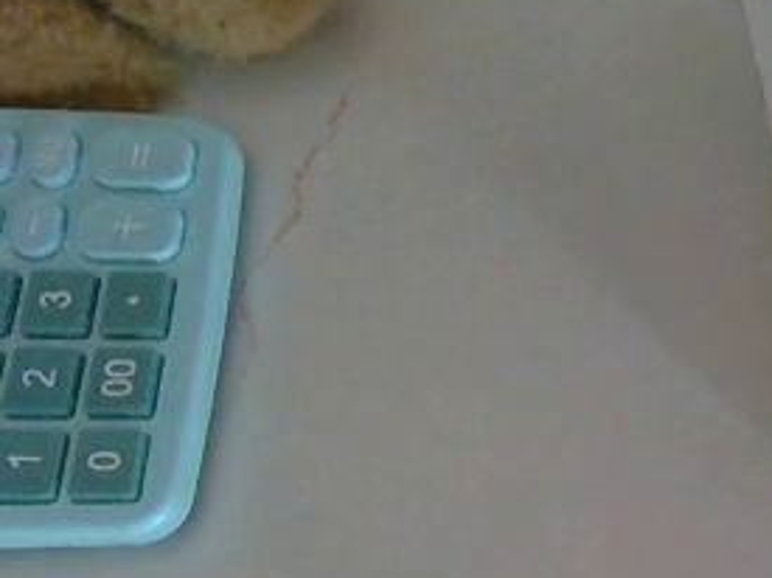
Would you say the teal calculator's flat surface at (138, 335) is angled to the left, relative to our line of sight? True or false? true
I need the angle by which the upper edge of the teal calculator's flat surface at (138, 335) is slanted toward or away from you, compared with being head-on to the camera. 34 degrees away
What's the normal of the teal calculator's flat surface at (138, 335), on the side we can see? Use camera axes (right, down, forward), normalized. (-0.23, -0.57, -0.79)
